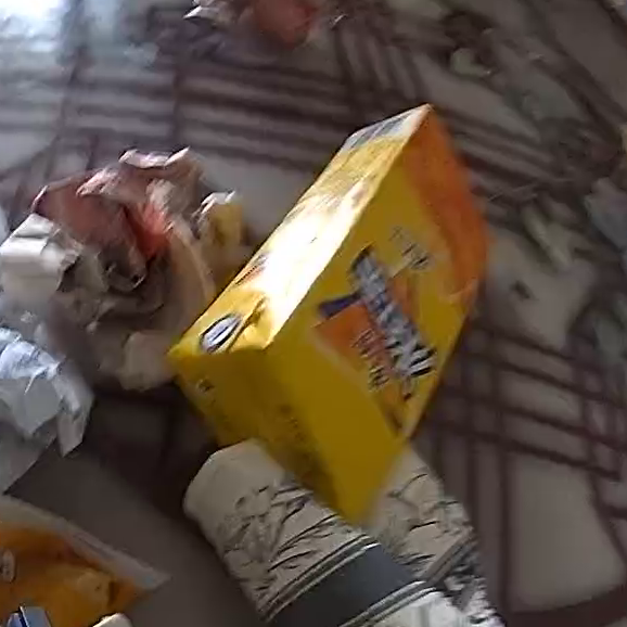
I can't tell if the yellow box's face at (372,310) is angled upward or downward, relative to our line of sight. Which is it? Up.
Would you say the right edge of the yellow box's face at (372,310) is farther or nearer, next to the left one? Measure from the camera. Farther.
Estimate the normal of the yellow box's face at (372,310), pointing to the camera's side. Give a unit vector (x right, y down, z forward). [0.75, -0.16, -0.64]
